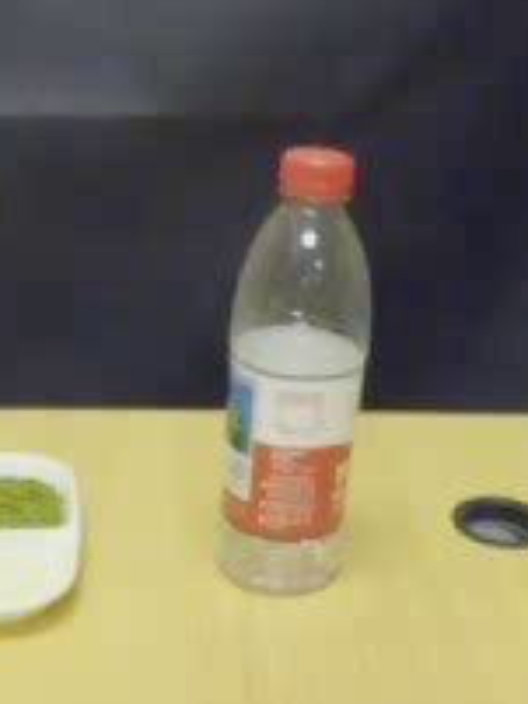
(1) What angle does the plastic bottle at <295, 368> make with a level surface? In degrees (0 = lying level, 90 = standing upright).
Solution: 86°
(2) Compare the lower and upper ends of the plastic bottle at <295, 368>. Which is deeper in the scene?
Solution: lower
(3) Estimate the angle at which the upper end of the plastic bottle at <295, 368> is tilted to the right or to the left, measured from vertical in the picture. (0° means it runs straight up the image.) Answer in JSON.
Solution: {"direction": "right", "degrees": 6}
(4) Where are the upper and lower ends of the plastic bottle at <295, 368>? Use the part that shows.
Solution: <317, 147> and <274, 591>
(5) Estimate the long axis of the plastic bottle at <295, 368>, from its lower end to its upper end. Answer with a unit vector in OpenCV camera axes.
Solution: x=0.07, y=-0.96, z=-0.27
